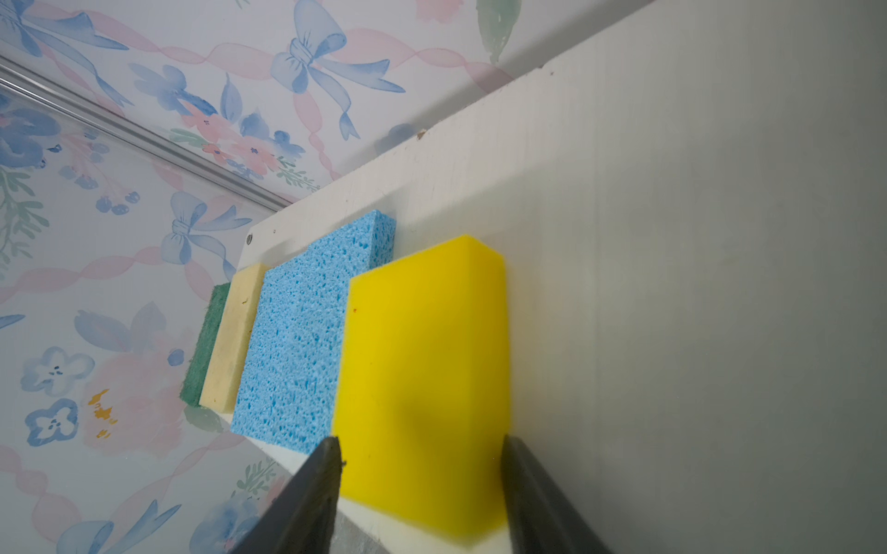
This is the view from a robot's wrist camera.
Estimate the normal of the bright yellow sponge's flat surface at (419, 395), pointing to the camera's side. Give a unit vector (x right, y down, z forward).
x=-0.61, y=-0.30, z=-0.73

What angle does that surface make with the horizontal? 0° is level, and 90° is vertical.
1 degree.

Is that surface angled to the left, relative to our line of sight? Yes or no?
Yes.

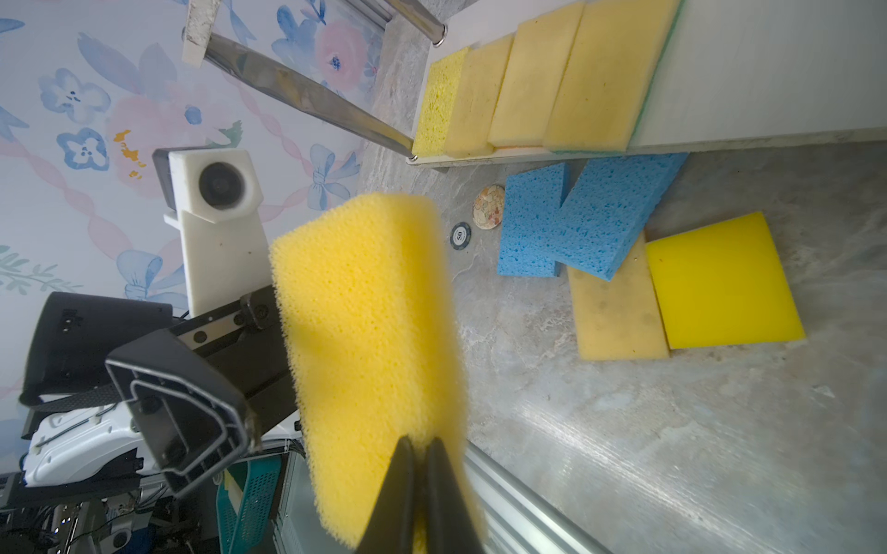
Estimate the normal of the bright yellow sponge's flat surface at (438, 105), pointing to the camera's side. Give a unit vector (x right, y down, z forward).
x=-0.71, y=-0.12, z=-0.69

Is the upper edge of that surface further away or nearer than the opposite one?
Further away.

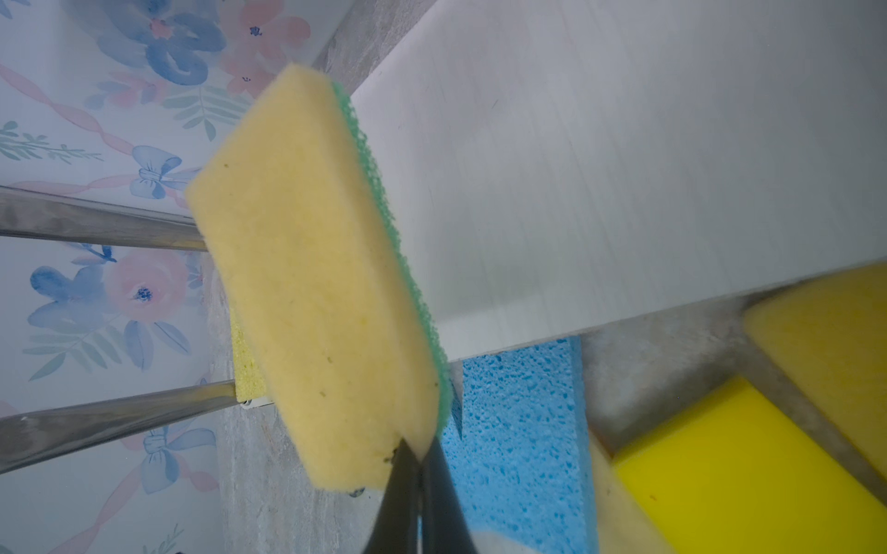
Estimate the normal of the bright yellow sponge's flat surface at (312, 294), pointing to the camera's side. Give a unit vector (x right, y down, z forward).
x=-0.41, y=0.19, z=-0.89

